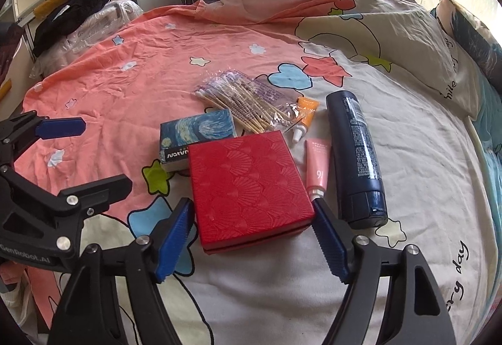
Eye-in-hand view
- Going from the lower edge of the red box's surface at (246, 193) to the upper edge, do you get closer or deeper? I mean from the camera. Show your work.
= Normal (right, down, forward): (0.00, -0.50, -0.86)
Result: deeper
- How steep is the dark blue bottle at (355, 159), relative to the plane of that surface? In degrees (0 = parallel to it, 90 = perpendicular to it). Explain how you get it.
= Ends: upper (338, 90); lower (362, 229)
Axis, lower to upper (right, down, forward): (0.15, -0.86, 0.49)
Other normal: (0.00, -0.50, -0.86)
Result: 1°
